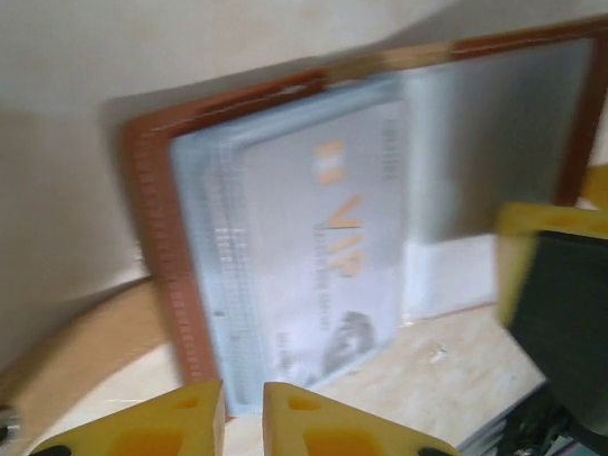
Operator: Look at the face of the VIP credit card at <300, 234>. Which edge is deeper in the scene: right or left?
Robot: The right edge
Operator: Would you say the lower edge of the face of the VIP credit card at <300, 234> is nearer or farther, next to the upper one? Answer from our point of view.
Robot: Farther
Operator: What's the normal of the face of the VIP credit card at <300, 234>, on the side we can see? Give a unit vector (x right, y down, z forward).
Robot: [0.56, 0.37, -0.74]
